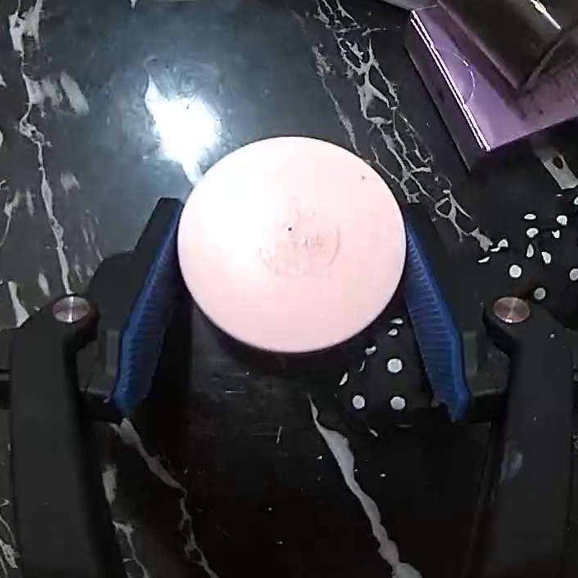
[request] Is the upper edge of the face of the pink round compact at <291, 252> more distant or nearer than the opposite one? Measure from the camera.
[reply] more distant
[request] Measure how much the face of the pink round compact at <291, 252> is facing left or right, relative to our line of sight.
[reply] 3 degrees right
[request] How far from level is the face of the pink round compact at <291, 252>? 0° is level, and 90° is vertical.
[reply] 1 degree
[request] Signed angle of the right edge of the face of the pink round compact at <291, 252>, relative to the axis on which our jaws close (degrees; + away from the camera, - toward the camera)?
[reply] 2
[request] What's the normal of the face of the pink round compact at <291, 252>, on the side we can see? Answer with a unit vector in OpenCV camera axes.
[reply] [0.05, -0.16, -0.99]
